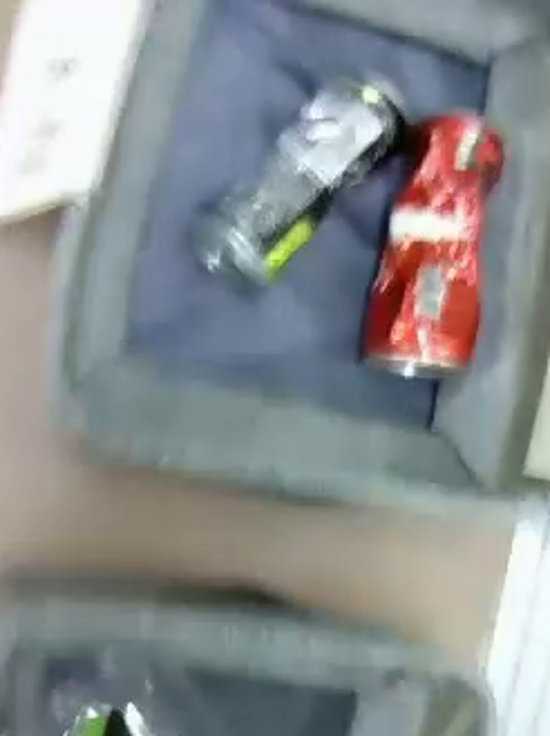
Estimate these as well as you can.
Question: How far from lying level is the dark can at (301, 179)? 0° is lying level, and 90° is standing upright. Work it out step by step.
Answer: Ends: upper (390, 86); lower (215, 275)
Axis, lower to upper (right, down, forward): [0.62, -0.76, 0.20]
Up: [0.22, -0.10, -0.97]
Result: 1°

